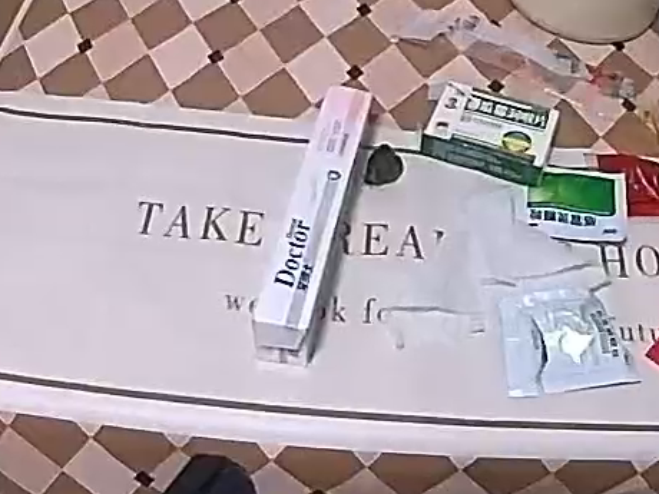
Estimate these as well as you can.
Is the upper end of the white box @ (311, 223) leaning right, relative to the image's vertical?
Yes
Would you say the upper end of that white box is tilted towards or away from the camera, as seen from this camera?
Away from the camera
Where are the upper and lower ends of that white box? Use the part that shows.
(352, 87) and (274, 360)
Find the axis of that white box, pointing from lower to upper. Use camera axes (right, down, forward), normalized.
(0.21, -0.78, 0.59)
